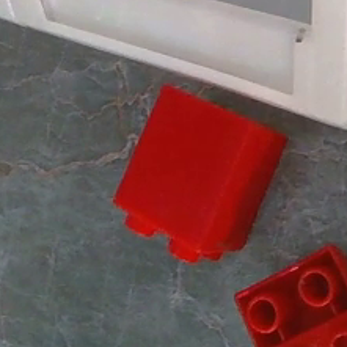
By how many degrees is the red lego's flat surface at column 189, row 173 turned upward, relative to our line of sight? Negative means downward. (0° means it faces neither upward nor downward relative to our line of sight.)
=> 5
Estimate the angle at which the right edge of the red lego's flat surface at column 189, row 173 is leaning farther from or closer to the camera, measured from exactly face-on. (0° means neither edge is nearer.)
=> 26° closer.
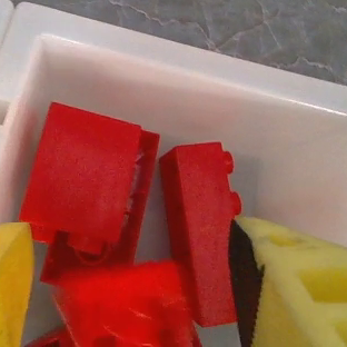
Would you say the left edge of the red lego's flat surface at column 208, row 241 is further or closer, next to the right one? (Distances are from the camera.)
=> Closer.
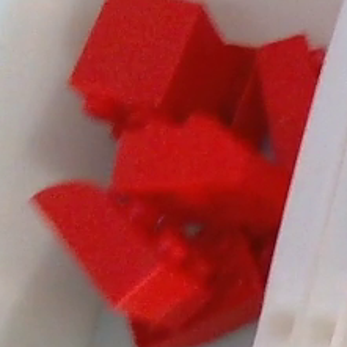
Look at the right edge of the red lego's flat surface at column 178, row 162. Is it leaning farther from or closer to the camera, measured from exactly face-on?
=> Closer.
